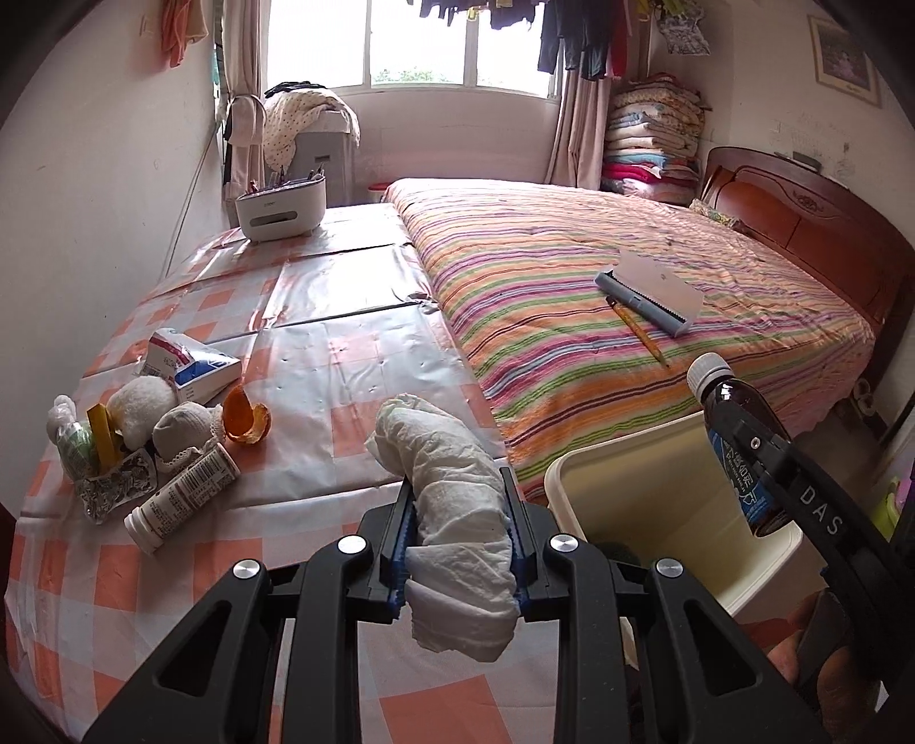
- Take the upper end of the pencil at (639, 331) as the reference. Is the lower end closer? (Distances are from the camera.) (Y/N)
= Y
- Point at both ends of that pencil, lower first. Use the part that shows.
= (668, 368) and (607, 296)
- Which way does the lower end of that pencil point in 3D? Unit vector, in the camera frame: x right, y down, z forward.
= (0.22, 0.68, -0.70)
